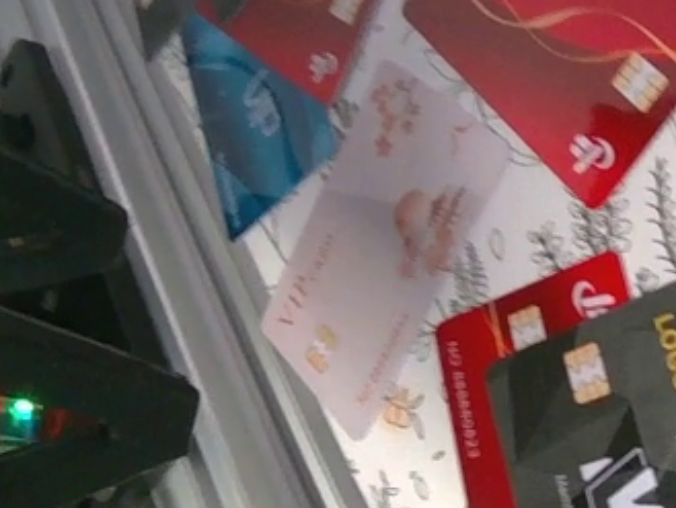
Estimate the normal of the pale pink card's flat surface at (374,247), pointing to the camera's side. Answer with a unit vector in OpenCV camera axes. x=-0.76, y=-0.10, z=-0.64
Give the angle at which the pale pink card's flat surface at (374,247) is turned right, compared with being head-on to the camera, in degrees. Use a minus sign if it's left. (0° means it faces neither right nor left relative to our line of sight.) -48
